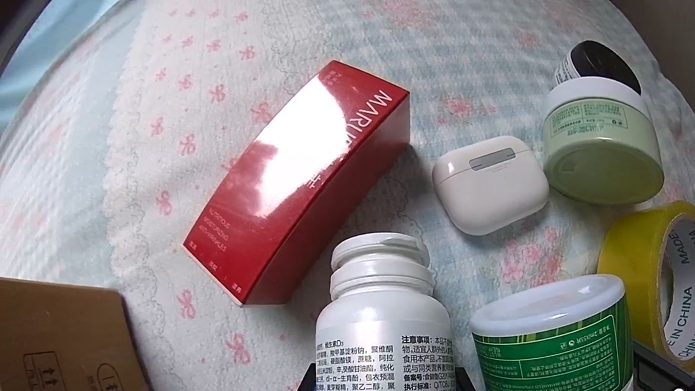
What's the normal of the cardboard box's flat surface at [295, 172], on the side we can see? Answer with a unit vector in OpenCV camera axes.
[-0.07, -0.33, -0.94]
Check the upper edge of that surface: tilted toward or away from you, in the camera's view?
away
